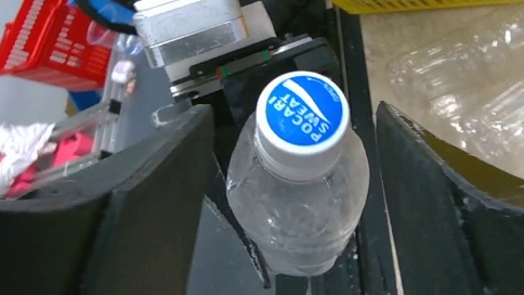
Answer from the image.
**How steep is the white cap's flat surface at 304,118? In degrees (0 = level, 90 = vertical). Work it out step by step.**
Normal (right, down, forward): (-0.04, -0.29, -0.96)
Up: (-0.63, -0.23, -0.74)
Result: 37°.

